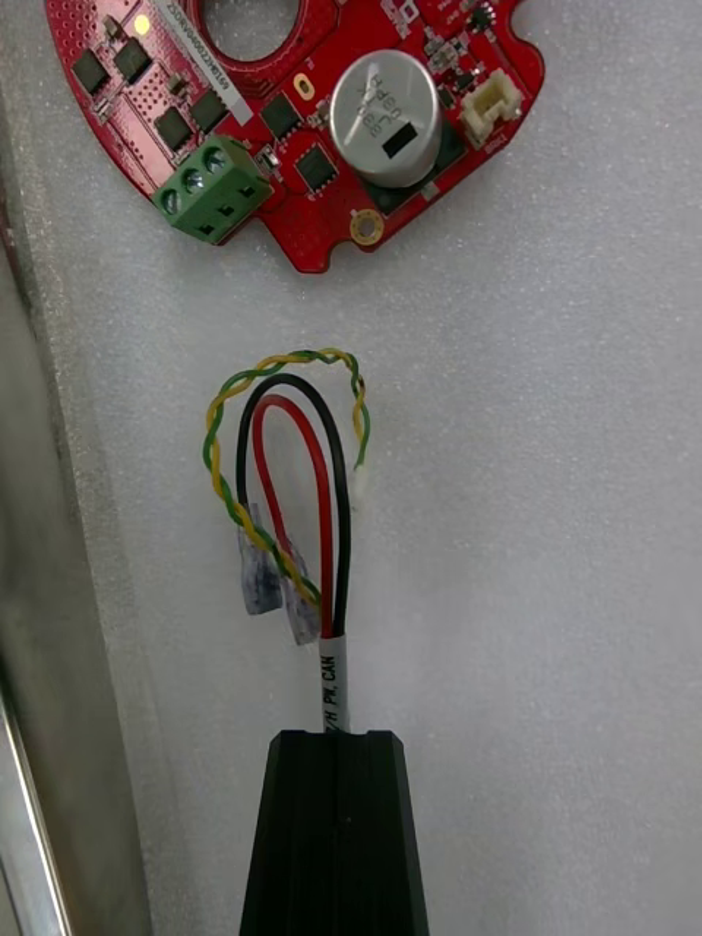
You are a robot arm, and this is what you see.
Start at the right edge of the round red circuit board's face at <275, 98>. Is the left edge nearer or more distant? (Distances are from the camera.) More distant
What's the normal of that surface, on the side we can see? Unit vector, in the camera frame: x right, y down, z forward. (-0.21, 0.32, -0.92)
